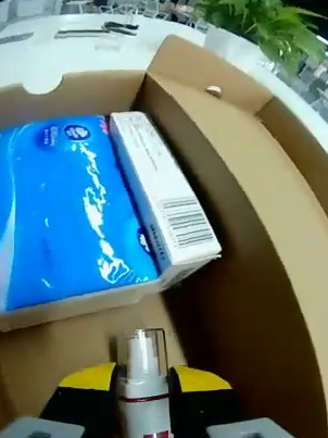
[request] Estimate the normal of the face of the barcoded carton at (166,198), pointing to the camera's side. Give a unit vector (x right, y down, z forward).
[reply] [0.23, -0.52, -0.82]
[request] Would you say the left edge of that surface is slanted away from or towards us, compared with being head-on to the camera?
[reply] towards us
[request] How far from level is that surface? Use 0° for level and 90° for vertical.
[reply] 6°
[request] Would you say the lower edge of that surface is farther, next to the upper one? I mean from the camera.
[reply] no
